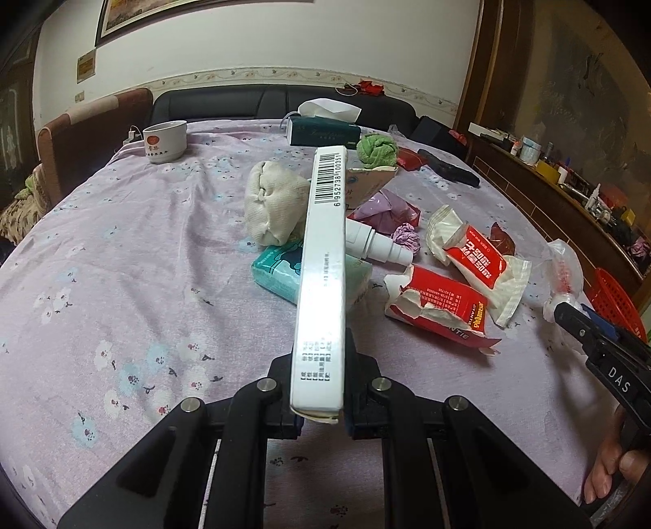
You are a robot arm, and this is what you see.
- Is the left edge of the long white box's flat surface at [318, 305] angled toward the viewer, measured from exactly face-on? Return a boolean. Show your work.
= Normal (right, down, forward): (-0.20, -0.46, -0.86)
Result: False
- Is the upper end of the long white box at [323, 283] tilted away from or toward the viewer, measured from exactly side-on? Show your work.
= Ends: upper [331, 145]; lower [314, 422]
Axis, lower to upper (right, down, forward): (0.05, -0.89, 0.46)
Result: Away from the viewer.
